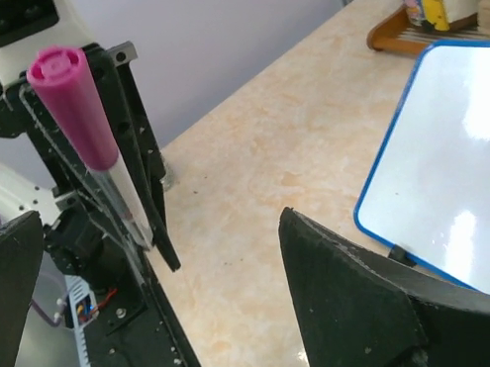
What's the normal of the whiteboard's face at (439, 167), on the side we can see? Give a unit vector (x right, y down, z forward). x=-0.77, y=-0.15, z=-0.63
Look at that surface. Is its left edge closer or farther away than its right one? farther away
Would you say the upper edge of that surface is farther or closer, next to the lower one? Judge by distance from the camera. farther
